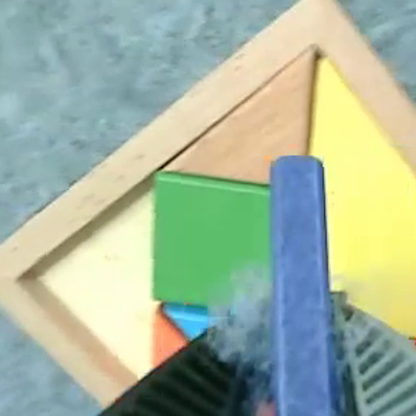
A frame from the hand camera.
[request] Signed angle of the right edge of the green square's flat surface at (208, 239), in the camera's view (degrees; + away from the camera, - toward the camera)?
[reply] -14
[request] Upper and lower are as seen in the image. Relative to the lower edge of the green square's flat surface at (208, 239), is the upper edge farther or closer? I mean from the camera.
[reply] closer
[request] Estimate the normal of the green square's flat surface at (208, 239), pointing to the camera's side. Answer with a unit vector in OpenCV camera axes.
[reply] [-0.23, 0.31, -0.92]
